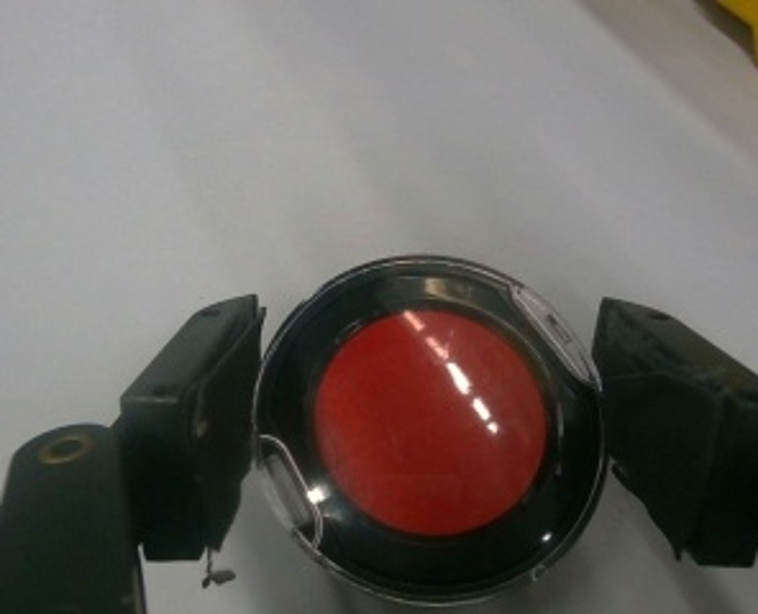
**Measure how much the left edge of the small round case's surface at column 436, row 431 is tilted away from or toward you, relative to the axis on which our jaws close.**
Away by 3 deg.

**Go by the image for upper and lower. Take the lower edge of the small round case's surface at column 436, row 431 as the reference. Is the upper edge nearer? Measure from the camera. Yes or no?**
No.

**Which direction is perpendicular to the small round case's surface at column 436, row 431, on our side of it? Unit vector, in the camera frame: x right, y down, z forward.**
x=-0.04, y=-0.48, z=-0.88

